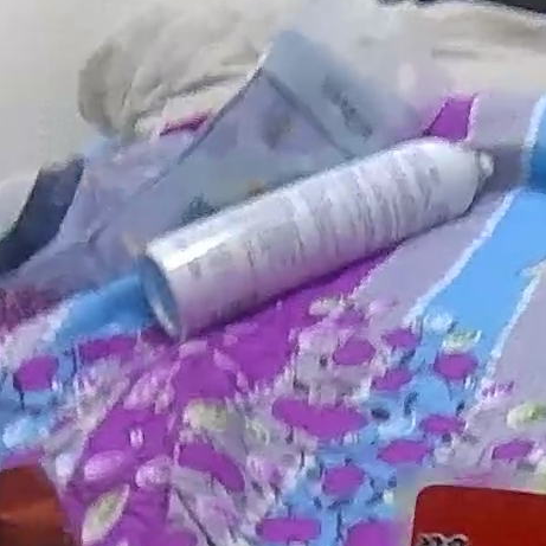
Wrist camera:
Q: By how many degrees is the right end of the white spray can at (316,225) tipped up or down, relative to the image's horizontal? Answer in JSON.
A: {"direction": "up", "degrees": 24}
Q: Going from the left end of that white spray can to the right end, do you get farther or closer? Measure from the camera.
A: farther
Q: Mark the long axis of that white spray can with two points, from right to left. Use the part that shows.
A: (488,156) and (150,308)
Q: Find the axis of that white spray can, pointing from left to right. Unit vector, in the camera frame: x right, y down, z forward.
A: x=0.83, y=-0.40, z=0.39
